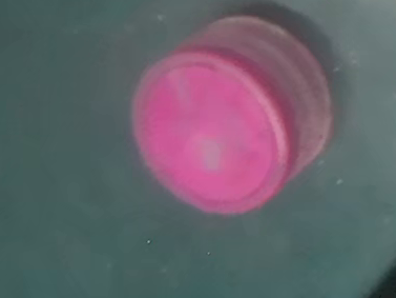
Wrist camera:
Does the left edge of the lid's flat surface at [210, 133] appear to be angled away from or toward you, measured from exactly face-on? away
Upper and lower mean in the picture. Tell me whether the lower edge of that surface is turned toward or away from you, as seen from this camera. away
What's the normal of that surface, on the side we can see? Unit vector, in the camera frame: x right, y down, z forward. [-0.62, 0.48, -0.63]
